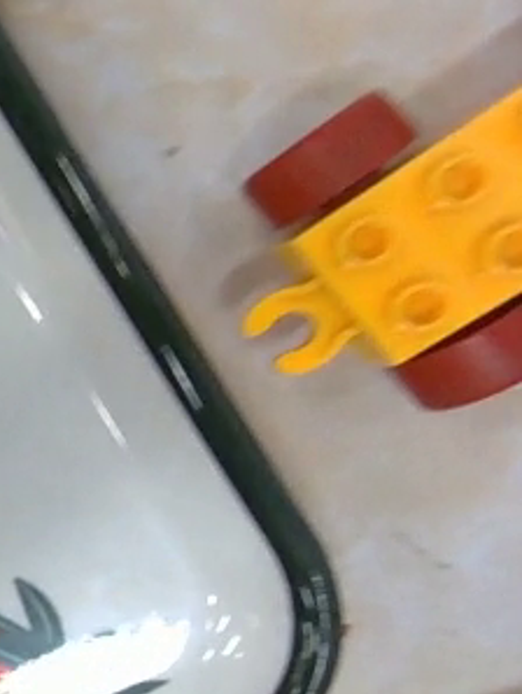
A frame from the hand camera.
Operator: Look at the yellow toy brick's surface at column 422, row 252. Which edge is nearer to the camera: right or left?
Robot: the left edge
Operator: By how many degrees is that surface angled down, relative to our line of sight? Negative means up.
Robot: 7
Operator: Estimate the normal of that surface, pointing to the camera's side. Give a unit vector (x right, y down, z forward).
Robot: x=0.18, y=0.19, z=-0.97
